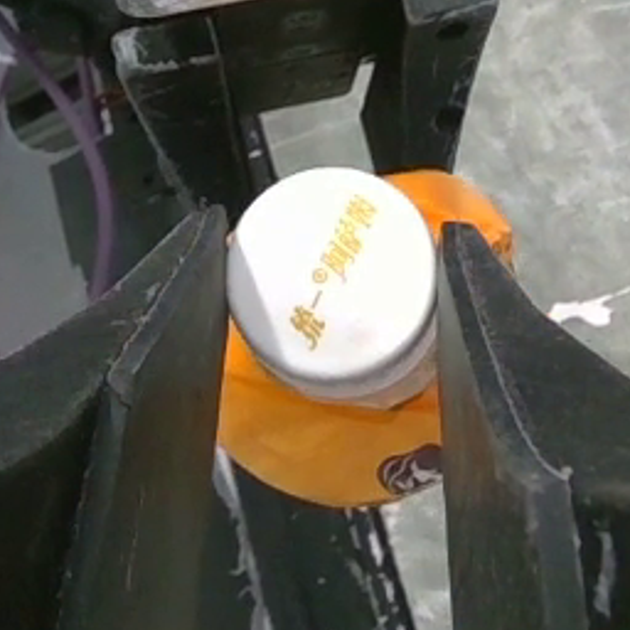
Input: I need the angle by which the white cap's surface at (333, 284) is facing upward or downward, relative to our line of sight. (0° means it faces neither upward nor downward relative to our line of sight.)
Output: up by 12°
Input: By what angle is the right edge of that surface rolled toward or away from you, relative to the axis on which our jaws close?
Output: toward by 5°
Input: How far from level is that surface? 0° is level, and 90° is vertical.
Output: 12°
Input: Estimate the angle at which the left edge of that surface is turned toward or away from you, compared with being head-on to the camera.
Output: away by 8°
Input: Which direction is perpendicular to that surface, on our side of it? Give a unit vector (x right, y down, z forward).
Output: x=-0.14, y=-0.18, z=-0.97
